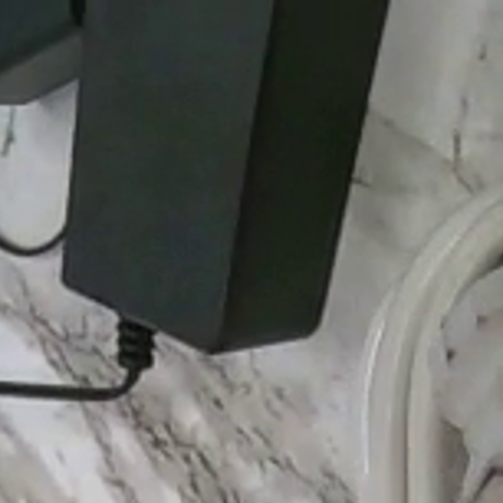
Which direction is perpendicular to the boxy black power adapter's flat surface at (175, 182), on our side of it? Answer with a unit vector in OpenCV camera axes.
x=-0.65, y=0.07, z=-0.76
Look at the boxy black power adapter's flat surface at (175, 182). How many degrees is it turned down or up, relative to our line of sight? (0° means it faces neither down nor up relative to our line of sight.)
Down by 4 deg
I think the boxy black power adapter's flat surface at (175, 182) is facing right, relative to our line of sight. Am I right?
No
